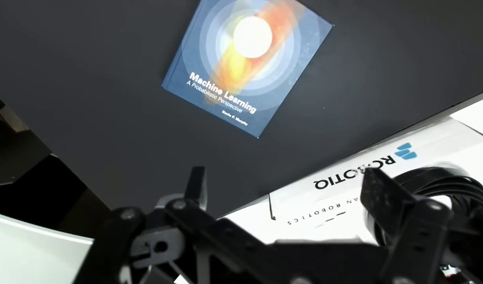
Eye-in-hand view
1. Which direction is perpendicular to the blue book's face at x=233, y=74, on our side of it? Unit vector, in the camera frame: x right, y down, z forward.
(0.02, 0.43, -0.90)
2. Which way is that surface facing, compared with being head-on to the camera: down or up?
down
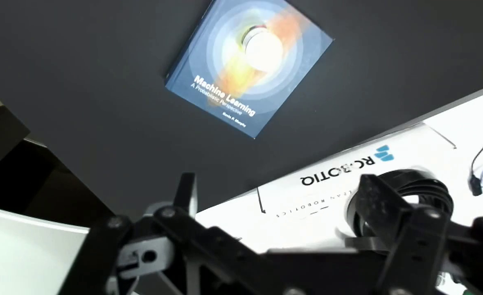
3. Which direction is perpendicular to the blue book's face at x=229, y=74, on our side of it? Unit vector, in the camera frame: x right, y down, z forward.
(0.11, 0.52, -0.85)
